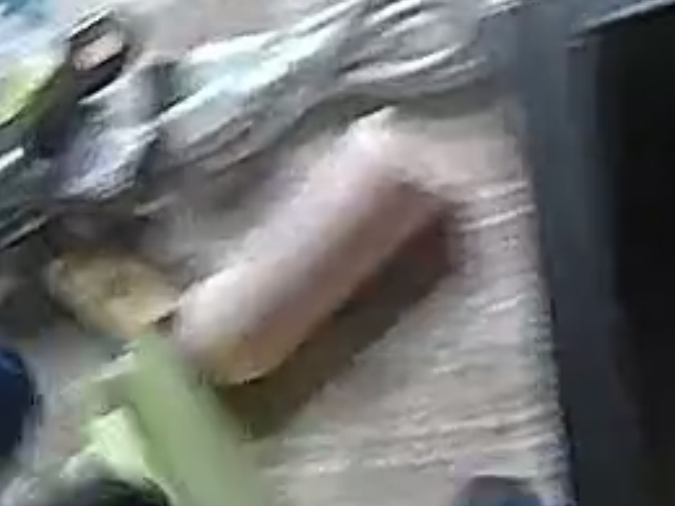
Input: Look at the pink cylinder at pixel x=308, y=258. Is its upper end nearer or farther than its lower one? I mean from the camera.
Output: Nearer.
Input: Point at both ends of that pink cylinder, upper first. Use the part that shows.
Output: x=419, y=147 and x=198, y=369
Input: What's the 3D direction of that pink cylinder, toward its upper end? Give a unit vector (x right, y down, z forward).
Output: [0.68, -0.67, -0.29]
